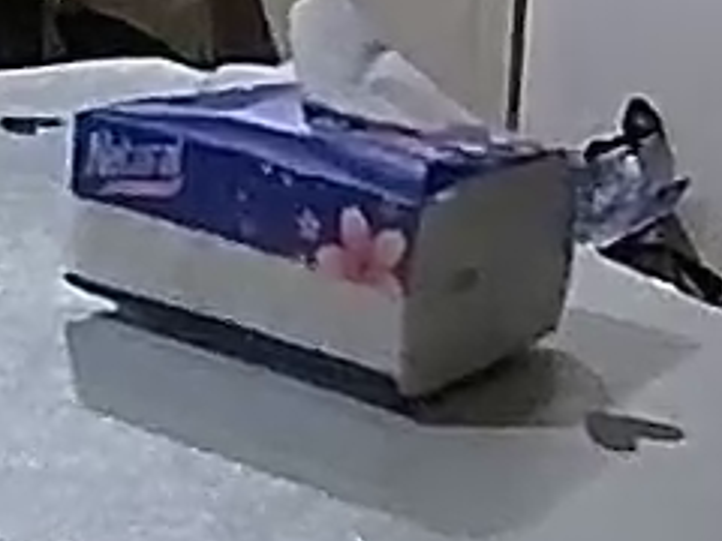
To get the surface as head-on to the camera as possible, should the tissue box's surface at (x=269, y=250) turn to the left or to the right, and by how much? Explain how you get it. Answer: Normal (right, down, forward): [-0.55, 0.17, -0.82]
Result: turn it right by 36°
